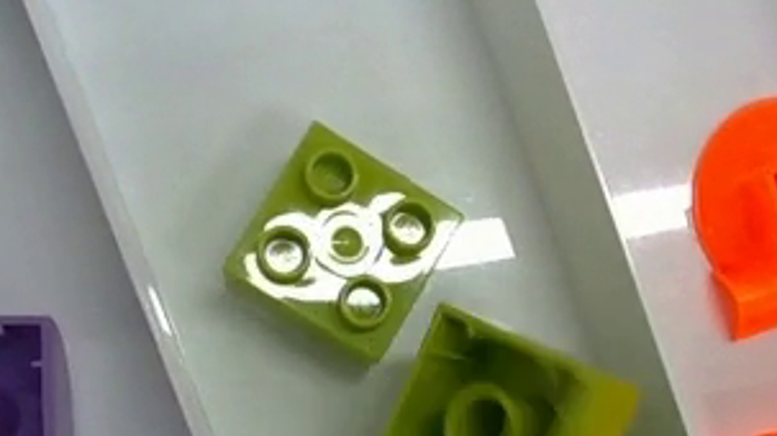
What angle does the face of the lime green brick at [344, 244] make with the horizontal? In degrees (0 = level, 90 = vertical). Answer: 2°
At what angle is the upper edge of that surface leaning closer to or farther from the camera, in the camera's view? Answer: 10° farther from the camera
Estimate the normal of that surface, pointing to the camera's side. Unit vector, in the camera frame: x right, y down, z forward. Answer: (0.11, -0.20, -0.97)
